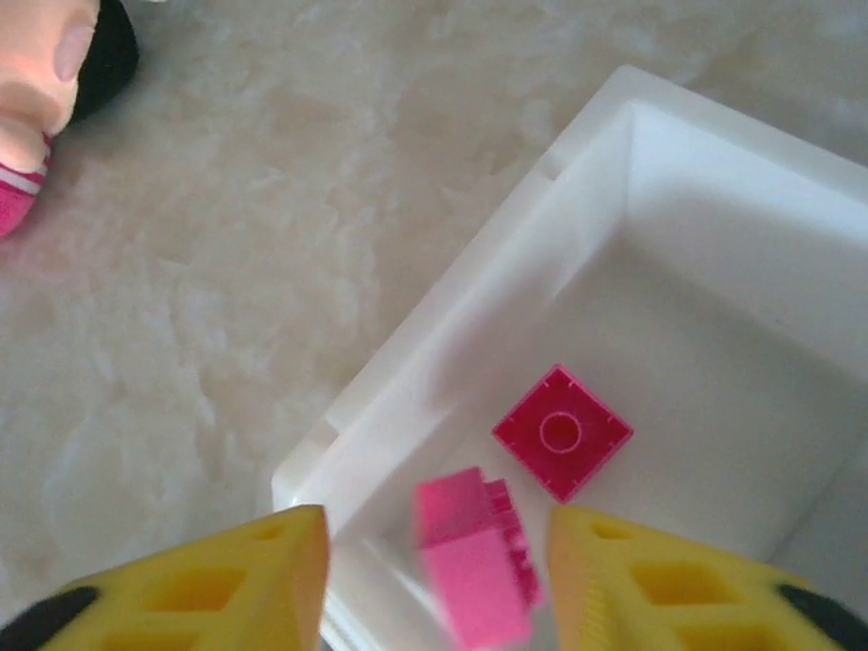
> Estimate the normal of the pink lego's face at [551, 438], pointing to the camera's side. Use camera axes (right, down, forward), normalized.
[-0.30, -0.29, -0.91]
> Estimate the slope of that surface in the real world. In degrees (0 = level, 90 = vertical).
1 deg
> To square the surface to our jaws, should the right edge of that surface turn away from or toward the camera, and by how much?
turn it away from the camera by 18 deg
